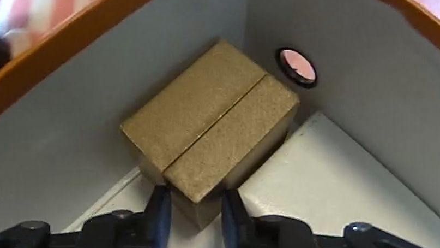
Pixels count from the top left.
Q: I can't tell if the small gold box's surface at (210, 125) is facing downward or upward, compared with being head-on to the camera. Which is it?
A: up
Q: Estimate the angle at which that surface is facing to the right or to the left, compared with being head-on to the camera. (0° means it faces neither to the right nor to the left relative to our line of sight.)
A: right by 4 degrees
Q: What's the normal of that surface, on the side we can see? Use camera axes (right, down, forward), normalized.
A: [0.08, -0.34, -0.94]
